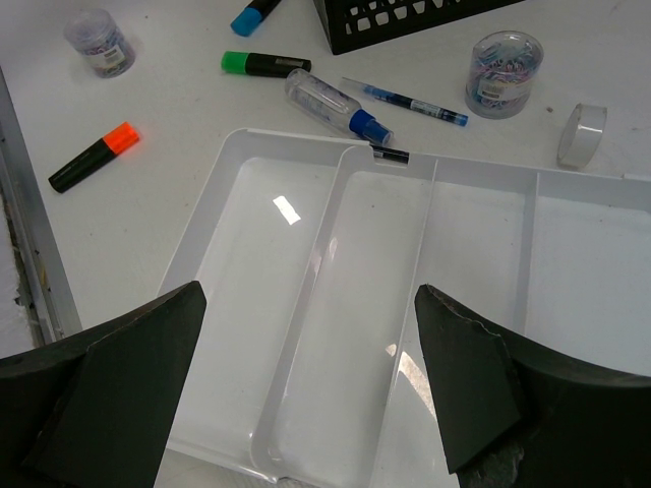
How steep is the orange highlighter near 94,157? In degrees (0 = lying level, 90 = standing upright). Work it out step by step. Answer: Ends: right 133,128; left 54,188
Axis, left to right (right, down, forward): [0.74, -0.65, 0.16]
Up: [-0.15, -0.45, -0.88]
Result: 2°
